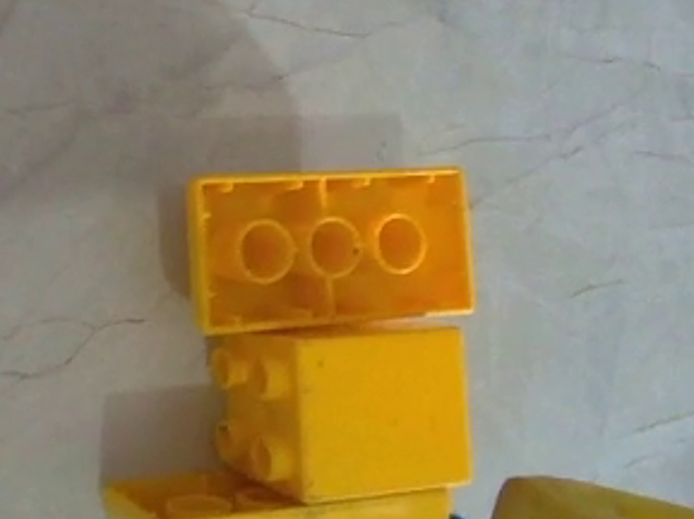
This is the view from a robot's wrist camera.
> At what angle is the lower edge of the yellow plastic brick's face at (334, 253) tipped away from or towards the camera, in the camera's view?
3 degrees towards the camera
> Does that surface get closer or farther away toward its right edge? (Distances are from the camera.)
farther away
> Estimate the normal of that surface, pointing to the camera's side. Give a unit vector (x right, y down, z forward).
(0.51, -0.03, -0.86)
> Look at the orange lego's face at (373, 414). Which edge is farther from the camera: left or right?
the right edge
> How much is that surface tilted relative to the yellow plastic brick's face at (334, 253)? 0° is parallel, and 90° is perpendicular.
2 degrees
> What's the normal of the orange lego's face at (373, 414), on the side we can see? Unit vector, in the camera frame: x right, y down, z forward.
(0.52, 0.00, -0.85)
